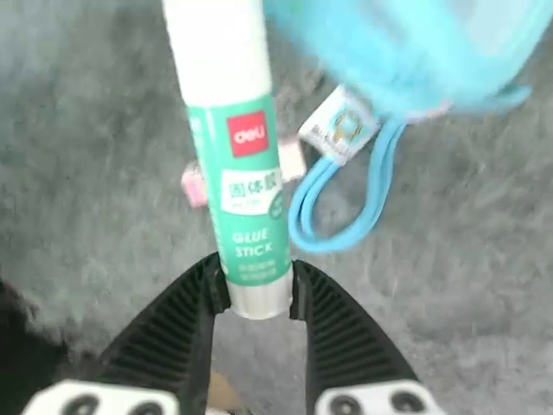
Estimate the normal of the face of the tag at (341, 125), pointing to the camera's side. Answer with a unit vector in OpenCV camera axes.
x=0.04, y=0.45, z=-0.89
